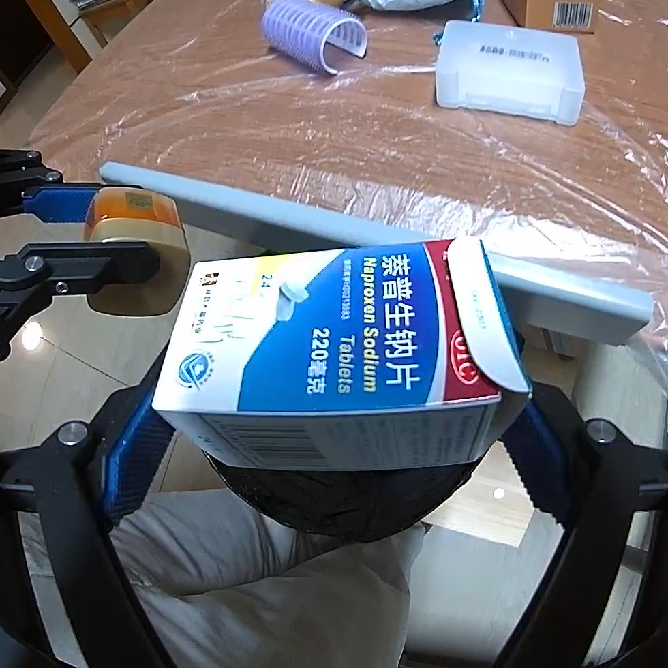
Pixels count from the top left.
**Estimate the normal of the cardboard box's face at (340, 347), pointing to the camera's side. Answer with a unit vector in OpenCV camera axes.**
(-0.18, -0.50, -0.84)

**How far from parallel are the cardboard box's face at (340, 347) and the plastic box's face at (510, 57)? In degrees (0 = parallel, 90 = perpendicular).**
16 deg.

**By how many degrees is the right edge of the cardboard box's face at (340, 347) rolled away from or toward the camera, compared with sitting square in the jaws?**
Toward by 10 deg.

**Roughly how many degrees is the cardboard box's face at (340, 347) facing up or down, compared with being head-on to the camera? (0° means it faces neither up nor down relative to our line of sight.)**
Up by 29 deg.

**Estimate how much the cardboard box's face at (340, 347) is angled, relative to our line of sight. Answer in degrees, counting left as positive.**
11

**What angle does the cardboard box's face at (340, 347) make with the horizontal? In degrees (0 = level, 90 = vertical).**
14 deg.

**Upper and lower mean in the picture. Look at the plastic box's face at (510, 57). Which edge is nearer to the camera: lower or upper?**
Lower.

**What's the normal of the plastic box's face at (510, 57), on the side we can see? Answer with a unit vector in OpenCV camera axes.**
(-0.24, -0.25, -0.94)

